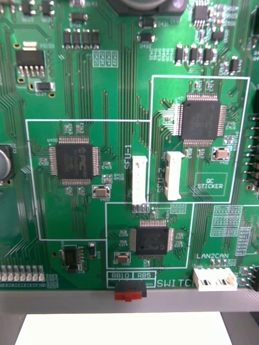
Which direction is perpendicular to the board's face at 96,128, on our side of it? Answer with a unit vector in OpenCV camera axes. (0.04, 0.28, -0.96)
